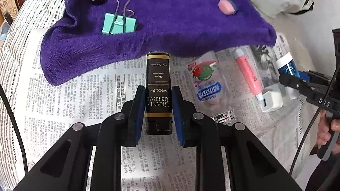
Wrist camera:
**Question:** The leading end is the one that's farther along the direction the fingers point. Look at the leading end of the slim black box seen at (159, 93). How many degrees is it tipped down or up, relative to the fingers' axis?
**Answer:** 49° up

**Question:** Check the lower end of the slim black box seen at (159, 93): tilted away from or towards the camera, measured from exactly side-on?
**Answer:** towards

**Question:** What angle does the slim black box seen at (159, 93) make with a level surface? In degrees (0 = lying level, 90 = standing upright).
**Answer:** 3°

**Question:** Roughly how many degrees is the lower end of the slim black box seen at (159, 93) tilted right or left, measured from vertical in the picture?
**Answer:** 2° right

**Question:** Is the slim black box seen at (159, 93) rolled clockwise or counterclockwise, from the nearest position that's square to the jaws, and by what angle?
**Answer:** 2° counterclockwise

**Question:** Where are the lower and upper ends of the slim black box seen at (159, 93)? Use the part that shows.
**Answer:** (160, 134) and (158, 51)

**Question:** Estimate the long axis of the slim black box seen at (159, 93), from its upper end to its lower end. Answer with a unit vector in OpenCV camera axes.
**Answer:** x=0.05, y=0.99, z=-0.16

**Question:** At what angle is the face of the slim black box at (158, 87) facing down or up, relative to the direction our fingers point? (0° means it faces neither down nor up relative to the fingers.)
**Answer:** 42° up

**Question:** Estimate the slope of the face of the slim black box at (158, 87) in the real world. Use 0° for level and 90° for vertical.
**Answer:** 11°

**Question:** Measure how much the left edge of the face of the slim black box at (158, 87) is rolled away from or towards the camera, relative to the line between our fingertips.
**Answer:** 2° away

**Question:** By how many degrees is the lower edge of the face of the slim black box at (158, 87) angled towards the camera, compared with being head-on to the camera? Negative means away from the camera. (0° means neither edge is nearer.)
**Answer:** 13

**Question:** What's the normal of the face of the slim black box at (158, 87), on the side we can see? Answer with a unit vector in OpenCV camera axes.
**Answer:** x=0.06, y=-0.17, z=-0.98

